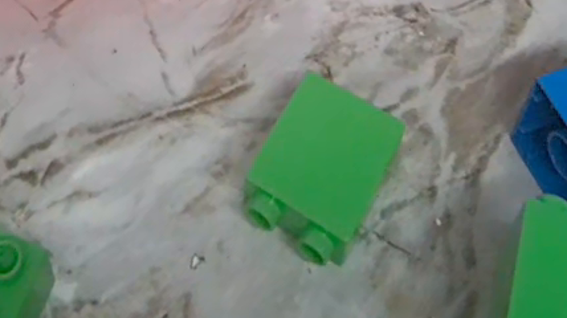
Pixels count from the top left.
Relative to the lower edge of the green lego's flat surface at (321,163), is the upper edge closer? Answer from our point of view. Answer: no
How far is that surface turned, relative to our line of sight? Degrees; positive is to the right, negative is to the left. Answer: 8
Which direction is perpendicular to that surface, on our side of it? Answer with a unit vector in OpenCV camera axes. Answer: x=0.09, y=-0.46, z=-0.88
